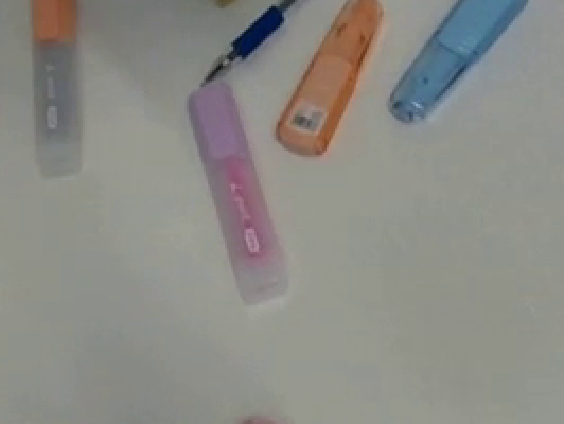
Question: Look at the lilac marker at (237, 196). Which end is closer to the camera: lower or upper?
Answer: lower

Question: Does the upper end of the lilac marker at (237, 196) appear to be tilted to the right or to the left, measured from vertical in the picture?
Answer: left

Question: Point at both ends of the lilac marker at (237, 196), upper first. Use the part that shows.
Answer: (204, 86) and (268, 299)

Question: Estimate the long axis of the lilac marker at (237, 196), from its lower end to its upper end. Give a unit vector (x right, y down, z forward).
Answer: [-0.29, -0.88, 0.38]

